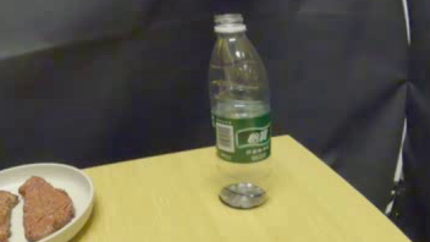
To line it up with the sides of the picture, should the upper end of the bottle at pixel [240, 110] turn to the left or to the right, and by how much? turn it 5° to the right
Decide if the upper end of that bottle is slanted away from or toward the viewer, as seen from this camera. toward the viewer
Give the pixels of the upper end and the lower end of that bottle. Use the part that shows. [226, 13] and [243, 208]
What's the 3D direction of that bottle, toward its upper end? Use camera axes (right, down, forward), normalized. x=-0.06, y=-0.98, z=-0.20
